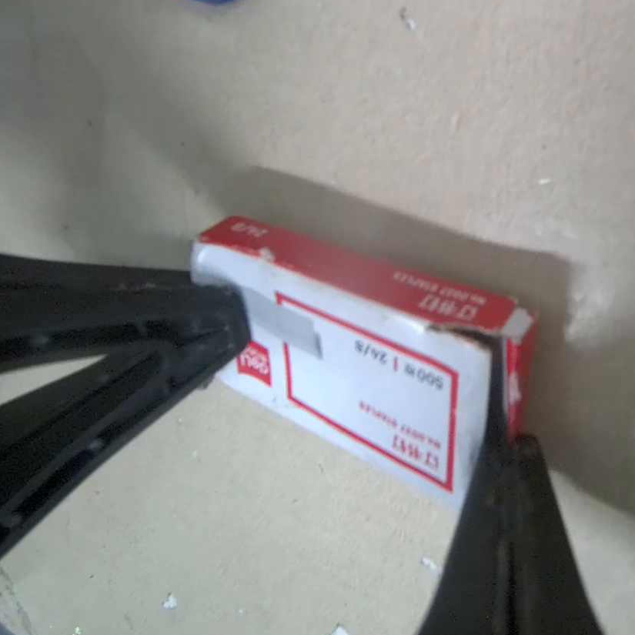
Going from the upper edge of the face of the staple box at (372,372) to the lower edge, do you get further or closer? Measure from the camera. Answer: Further.
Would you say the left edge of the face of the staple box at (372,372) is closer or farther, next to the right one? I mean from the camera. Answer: Farther.
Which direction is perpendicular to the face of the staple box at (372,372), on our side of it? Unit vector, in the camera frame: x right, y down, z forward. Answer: x=-0.69, y=0.43, z=-0.58
